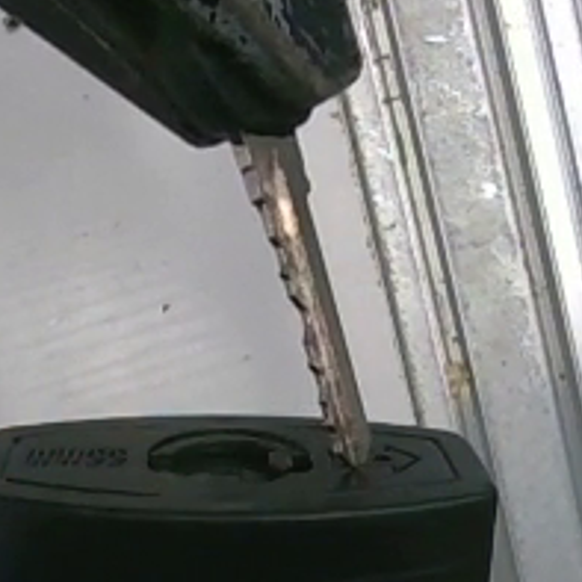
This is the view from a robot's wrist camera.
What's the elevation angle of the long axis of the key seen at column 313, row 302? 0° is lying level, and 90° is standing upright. 12 degrees.
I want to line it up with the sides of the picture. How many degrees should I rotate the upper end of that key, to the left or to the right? Turn it 16 degrees right.
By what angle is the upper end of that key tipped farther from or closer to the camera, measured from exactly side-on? 11 degrees closer.
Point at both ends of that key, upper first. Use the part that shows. column 264, row 132 and column 361, row 466
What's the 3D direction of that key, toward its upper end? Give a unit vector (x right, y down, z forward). x=-0.29, y=-0.94, z=-0.16
